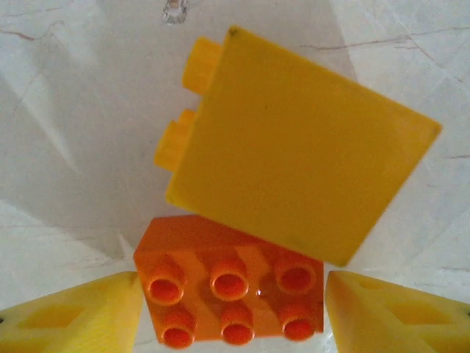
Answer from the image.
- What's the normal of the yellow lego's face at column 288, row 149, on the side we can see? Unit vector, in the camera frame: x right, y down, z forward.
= (0.00, 0.35, -0.94)
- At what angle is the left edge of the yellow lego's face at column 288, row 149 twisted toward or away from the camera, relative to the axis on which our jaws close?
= 1° away from the camera
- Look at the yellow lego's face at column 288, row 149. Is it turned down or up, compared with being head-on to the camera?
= down
